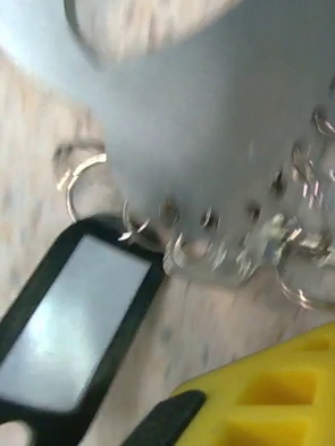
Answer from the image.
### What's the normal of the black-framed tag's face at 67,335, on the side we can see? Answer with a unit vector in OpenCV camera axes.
(0.09, -0.03, -1.00)

